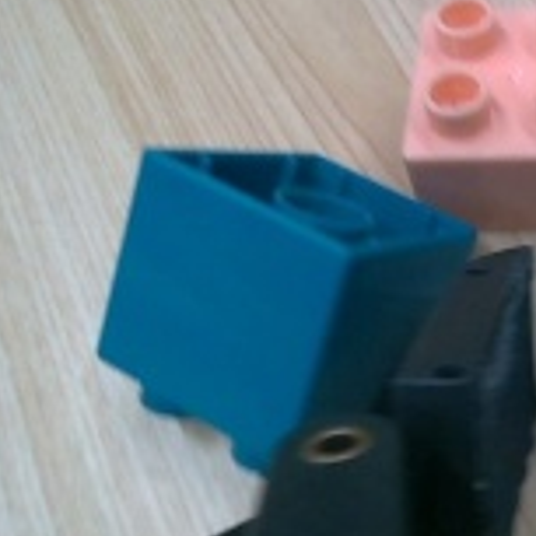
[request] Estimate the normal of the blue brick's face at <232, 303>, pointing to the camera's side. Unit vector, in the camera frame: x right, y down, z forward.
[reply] [-0.65, 0.11, -0.75]
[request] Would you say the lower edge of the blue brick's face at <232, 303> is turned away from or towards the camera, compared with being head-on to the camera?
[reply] away from the camera
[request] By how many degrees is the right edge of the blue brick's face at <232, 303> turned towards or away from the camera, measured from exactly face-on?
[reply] towards the camera by 43°
